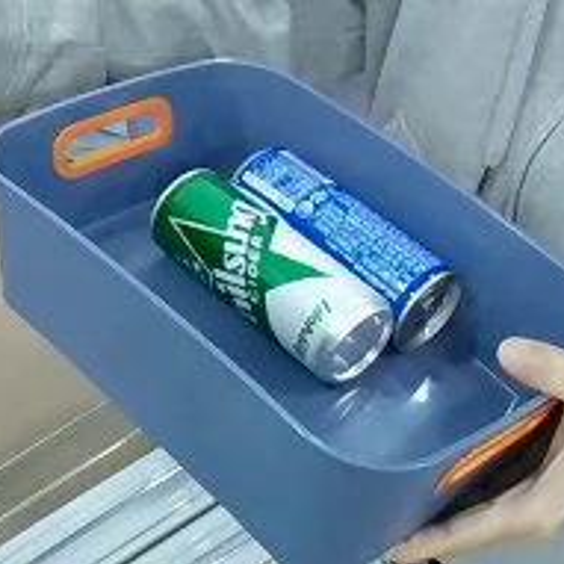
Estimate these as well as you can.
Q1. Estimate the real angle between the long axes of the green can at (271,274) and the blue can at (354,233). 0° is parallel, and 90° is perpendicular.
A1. 3 degrees.

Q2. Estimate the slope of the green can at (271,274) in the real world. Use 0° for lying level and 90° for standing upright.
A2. 1 degree.

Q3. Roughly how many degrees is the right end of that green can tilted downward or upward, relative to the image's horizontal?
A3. 38 degrees downward.

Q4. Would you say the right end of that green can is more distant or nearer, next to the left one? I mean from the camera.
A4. Nearer.

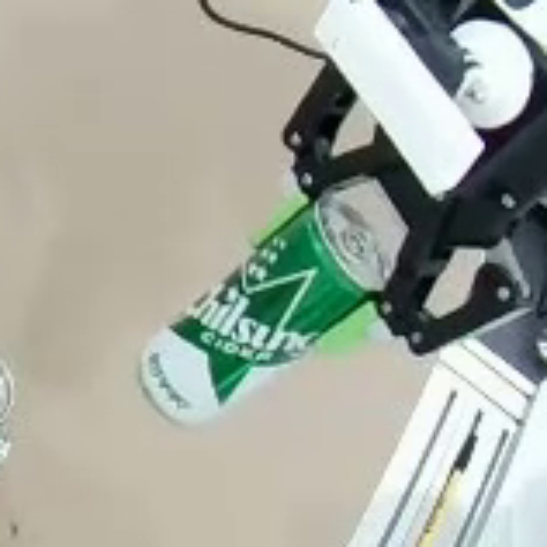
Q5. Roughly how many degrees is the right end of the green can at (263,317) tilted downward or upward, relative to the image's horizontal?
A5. 39 degrees upward.

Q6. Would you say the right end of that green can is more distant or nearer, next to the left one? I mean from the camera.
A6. Nearer.

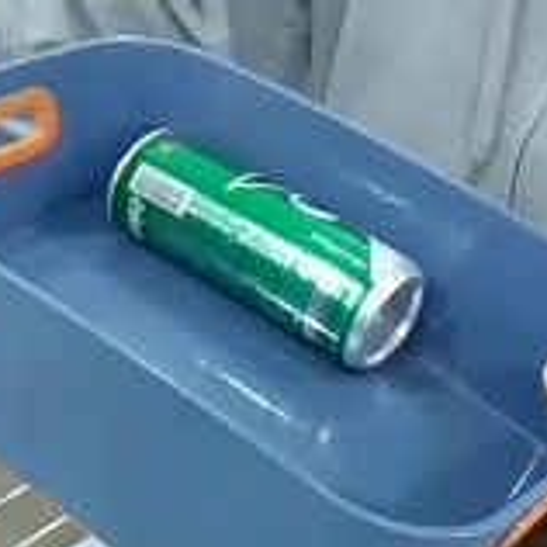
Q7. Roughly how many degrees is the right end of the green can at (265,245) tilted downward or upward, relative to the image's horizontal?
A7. 28 degrees downward.

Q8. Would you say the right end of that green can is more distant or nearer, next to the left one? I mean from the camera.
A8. Nearer.

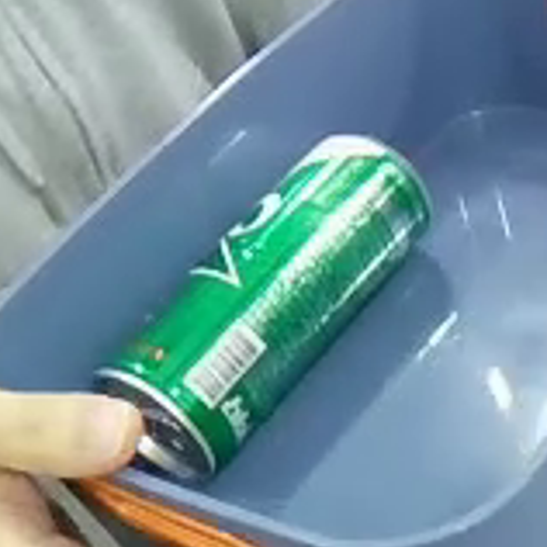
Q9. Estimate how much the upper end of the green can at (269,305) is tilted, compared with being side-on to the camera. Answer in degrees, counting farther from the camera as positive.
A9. 28

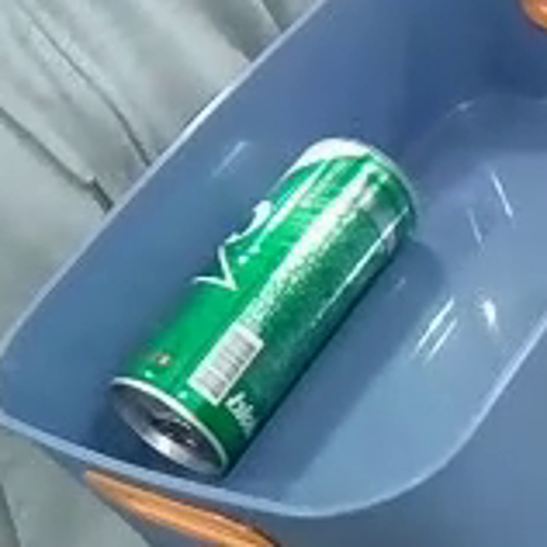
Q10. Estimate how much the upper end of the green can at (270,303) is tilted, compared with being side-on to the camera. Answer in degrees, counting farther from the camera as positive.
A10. 27

